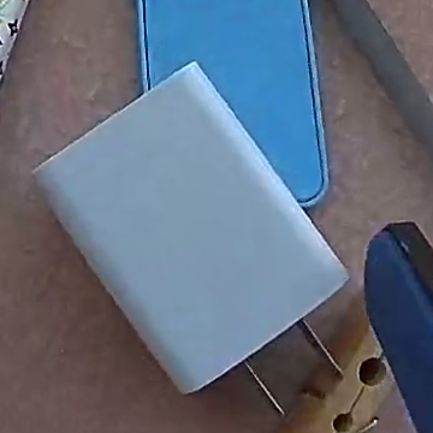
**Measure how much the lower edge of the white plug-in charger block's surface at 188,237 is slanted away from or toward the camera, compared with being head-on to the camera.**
away by 3°

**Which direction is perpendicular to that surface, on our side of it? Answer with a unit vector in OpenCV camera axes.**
(0.11, 0.03, -0.99)

